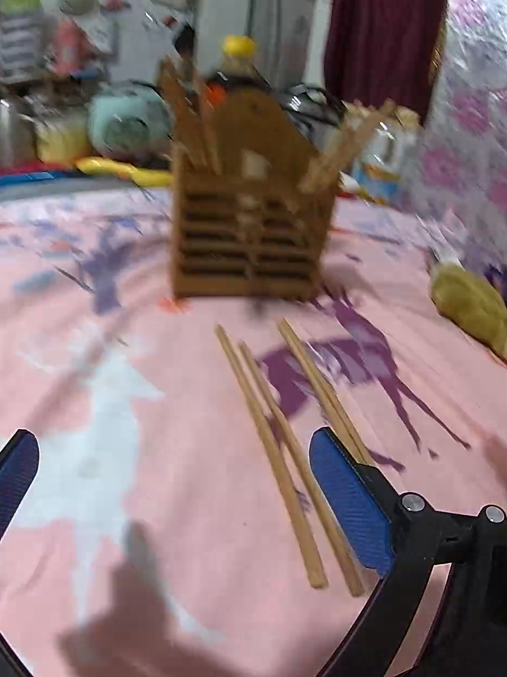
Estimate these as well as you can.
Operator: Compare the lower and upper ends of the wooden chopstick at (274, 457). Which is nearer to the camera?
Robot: Lower.
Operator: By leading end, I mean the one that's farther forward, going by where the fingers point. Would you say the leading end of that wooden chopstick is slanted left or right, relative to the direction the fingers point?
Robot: Left.
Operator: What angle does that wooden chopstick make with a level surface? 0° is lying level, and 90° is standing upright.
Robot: 0 degrees.
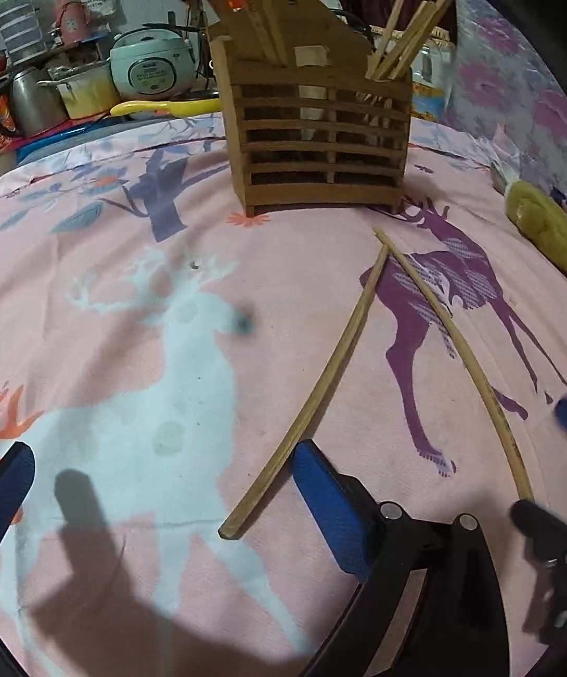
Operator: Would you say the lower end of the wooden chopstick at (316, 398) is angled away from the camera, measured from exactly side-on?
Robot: No.
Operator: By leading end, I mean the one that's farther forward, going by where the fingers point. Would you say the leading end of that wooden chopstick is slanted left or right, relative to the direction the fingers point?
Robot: Right.
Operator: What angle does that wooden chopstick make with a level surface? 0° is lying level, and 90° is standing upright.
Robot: 0 degrees.
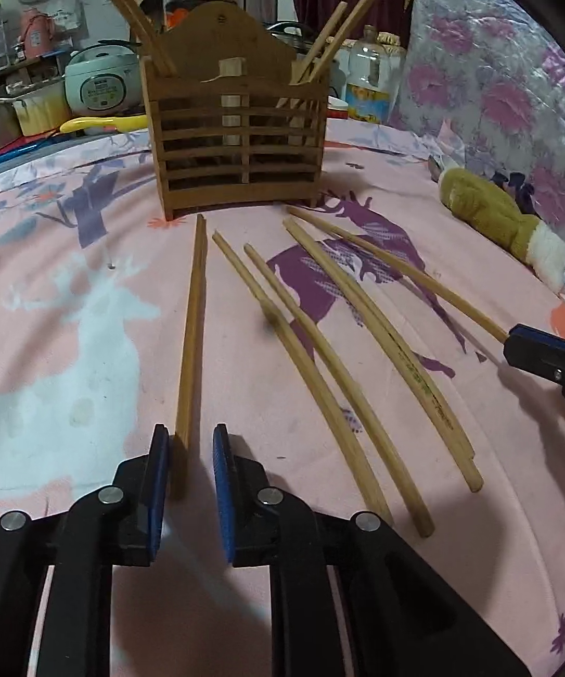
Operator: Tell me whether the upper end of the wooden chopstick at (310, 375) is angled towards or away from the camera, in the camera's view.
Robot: Away.
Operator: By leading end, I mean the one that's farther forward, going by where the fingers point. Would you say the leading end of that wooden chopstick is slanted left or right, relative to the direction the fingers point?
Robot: Left.
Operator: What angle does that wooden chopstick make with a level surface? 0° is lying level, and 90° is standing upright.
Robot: 1 degree.
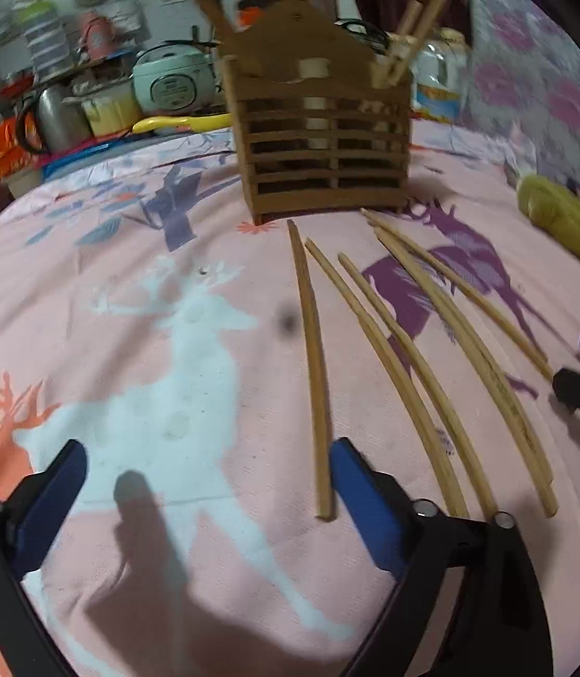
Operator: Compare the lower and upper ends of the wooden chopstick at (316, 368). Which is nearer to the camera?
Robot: Lower.
